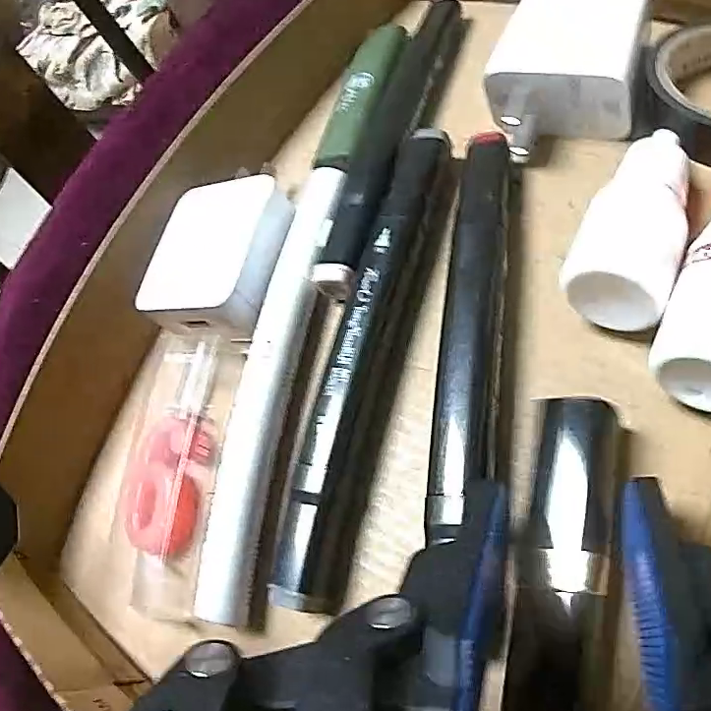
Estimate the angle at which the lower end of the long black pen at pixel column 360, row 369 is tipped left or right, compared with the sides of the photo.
Left by 16°

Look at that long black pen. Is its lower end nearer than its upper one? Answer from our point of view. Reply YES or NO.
YES

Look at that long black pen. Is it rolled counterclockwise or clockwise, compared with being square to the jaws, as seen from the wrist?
Clockwise

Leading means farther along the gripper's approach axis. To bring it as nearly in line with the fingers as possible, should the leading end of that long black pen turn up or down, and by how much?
Turn it down by 53°

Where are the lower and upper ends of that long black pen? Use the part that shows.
column 303, row 611 and column 439, row 131

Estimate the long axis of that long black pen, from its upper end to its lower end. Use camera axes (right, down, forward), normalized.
(-0.28, 0.92, -0.28)

